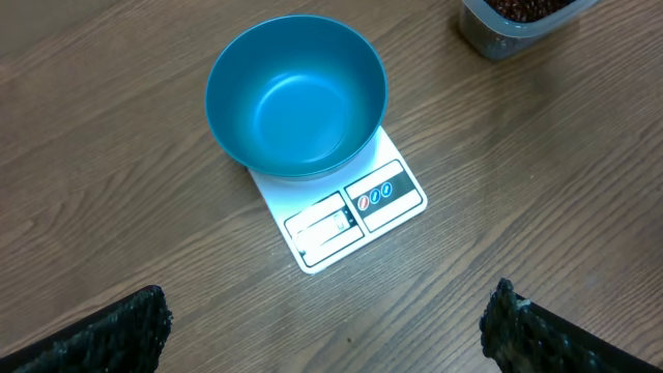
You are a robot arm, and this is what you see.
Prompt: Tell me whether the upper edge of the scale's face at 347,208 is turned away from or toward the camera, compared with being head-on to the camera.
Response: Away from the camera

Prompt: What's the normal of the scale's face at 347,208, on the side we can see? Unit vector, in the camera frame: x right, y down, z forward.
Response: (-0.01, -0.22, -0.97)

